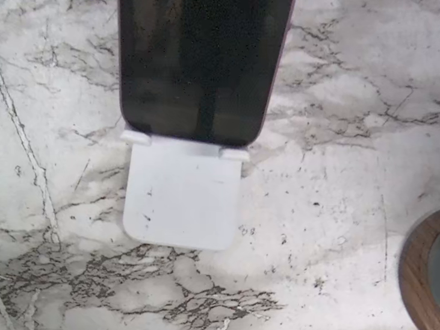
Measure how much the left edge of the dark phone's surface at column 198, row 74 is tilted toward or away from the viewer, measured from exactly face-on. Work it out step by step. Normal (right, down, forward): [-0.01, 0.53, -0.85]
Result: 3 degrees away
